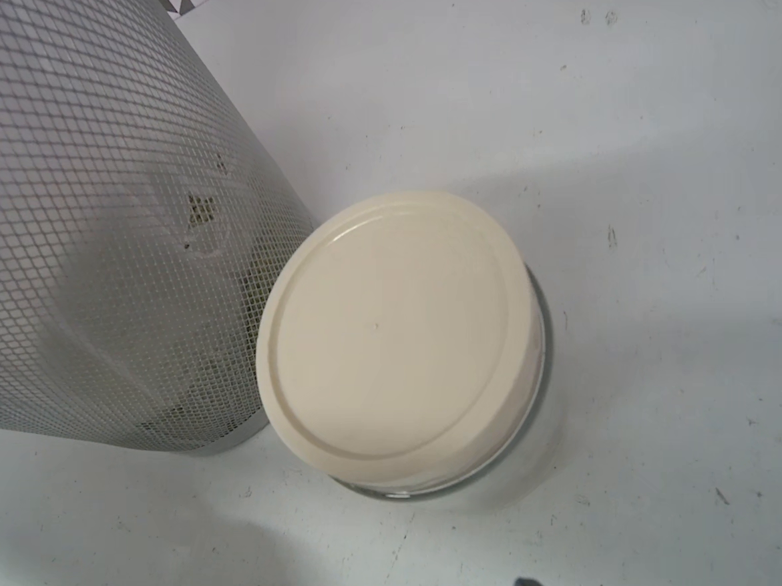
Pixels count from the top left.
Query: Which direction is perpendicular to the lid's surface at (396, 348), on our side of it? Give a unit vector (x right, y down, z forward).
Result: x=-0.26, y=-0.44, z=-0.86
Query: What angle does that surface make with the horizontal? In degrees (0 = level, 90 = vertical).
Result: 4°
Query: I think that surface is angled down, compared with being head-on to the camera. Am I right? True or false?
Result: False
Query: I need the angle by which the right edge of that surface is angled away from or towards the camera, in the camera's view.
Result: Towards by 15°
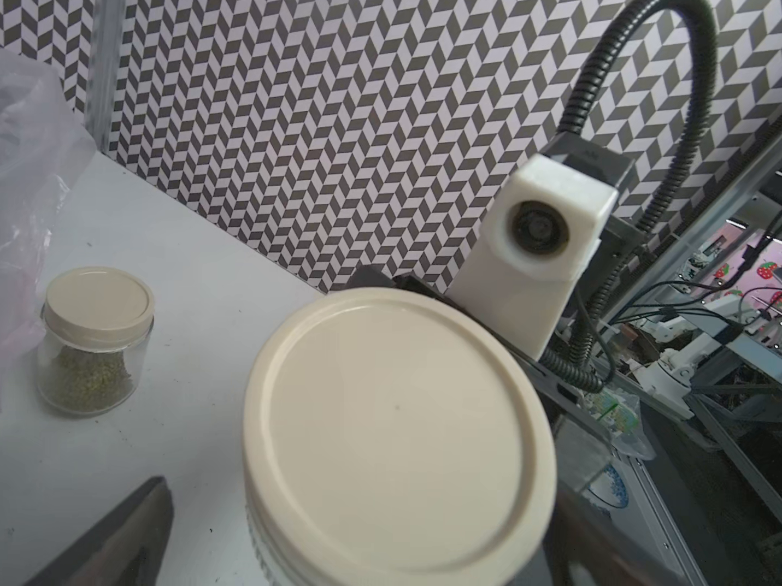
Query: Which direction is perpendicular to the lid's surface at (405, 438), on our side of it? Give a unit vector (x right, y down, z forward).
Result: x=0.25, y=-0.63, z=-0.74
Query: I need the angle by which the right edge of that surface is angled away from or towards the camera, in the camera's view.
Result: Away by 18°
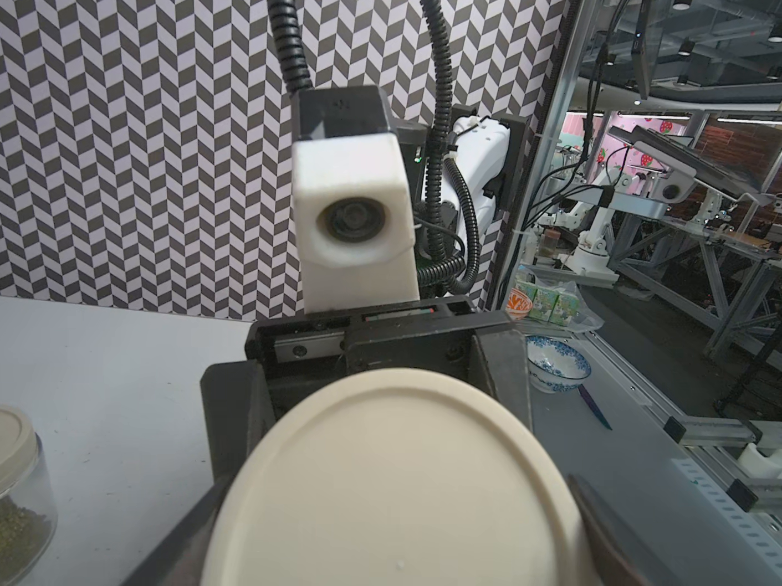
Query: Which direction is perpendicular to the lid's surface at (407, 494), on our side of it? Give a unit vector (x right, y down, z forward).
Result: x=0.09, y=-0.50, z=-0.86
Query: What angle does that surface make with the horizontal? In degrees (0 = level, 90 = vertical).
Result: 35°
